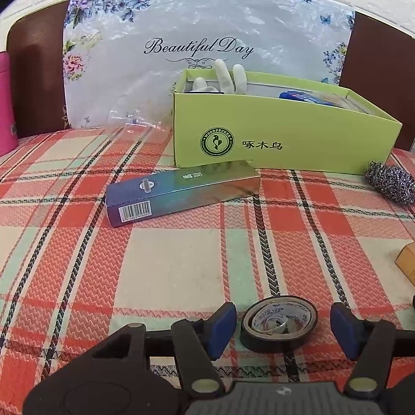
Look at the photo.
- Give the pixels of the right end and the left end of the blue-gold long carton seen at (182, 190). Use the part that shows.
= (260, 178) and (106, 206)
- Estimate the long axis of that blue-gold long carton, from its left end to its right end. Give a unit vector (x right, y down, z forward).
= (0.95, -0.18, 0.26)
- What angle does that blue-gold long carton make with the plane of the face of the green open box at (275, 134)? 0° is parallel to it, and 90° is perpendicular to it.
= 15°
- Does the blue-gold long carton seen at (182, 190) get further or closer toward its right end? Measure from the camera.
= further
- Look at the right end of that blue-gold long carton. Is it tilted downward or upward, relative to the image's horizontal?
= up
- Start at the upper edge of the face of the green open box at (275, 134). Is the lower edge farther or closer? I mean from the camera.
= farther
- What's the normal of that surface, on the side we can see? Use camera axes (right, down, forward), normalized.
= (0.05, 0.64, -0.77)
